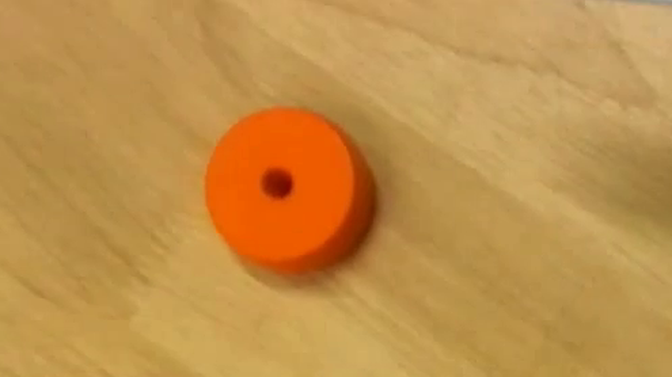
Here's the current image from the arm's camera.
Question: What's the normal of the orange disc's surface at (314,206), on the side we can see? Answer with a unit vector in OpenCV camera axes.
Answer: [-0.38, -0.29, -0.88]

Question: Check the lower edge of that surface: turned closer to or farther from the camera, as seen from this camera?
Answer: closer

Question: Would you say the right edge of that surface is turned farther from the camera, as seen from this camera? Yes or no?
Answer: no

